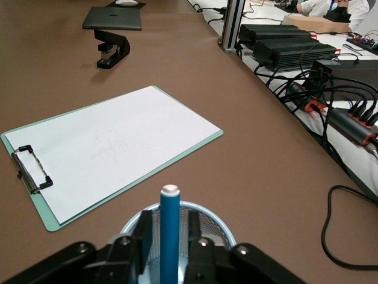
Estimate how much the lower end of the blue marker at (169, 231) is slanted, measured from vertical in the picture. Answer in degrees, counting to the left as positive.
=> 1
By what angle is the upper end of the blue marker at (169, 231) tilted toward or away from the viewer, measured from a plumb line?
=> 37° away from the viewer
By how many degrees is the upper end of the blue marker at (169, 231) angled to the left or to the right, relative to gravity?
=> 6° to the left
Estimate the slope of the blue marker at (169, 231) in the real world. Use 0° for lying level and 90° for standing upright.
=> 53°
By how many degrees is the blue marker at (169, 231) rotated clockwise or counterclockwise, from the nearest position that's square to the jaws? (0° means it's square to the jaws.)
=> 2° clockwise
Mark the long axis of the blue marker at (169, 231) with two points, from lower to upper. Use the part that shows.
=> (169, 283) and (170, 184)
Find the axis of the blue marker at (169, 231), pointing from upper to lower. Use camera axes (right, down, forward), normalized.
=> x=-0.02, y=1.00, z=0.06
